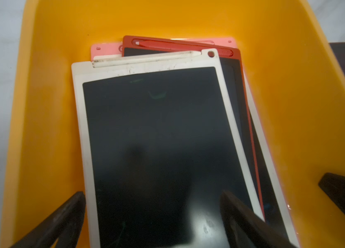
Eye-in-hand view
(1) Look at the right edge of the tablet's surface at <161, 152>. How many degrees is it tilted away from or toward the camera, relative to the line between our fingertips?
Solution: Away from the camera by 8 degrees
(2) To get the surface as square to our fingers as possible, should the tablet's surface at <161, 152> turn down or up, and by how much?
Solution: Turn it down by 38 degrees
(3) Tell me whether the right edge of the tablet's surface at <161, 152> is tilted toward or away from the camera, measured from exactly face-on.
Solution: Away from the camera
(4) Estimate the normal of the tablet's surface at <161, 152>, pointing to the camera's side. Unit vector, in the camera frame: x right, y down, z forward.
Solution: (0.26, -0.17, -0.95)
